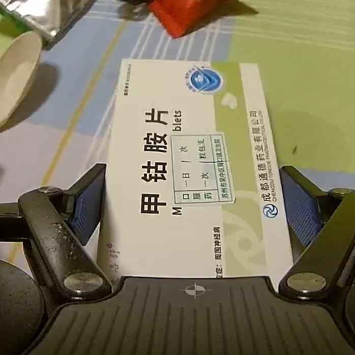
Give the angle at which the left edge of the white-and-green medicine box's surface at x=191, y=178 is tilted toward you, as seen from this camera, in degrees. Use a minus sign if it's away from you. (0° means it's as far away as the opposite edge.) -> 1
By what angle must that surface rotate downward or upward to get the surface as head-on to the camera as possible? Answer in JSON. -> {"turn": "down", "degrees": 29}
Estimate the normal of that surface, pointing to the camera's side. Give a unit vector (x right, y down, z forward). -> (-0.01, -0.48, -0.88)
